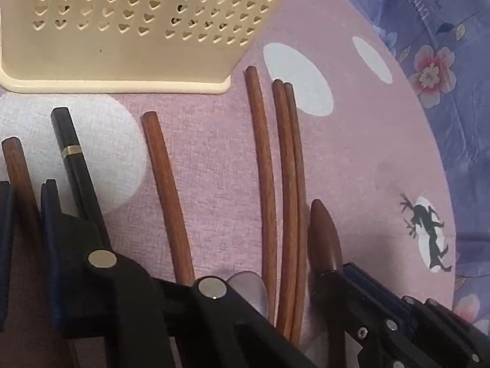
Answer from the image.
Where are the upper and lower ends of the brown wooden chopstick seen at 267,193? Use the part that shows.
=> 248,66 and 266,320
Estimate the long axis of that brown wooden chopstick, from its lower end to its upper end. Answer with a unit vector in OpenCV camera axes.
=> x=-0.08, y=-0.88, z=0.47
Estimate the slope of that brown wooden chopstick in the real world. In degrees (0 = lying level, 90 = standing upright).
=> 0 degrees.
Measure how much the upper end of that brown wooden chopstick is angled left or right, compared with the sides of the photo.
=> 4 degrees left.
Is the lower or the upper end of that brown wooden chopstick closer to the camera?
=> The lower end.
